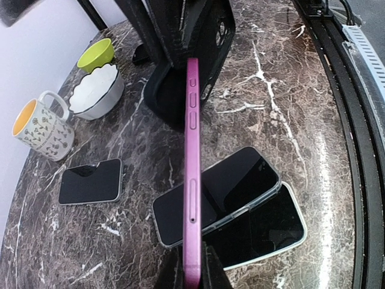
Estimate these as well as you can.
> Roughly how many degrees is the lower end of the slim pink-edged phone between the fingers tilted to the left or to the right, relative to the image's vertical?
0°.
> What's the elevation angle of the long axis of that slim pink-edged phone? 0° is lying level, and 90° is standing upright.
0°.
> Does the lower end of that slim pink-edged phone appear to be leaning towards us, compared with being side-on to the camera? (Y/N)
Y
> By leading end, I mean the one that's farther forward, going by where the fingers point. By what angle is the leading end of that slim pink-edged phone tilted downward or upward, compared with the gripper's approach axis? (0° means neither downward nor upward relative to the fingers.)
Up by 37°.
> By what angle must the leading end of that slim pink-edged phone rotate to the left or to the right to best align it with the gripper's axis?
Turn it left by 2°.
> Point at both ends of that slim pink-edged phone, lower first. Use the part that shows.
(x=191, y=288) and (x=193, y=58)
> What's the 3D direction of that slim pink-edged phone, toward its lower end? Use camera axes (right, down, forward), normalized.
(-0.01, 0.87, -0.50)
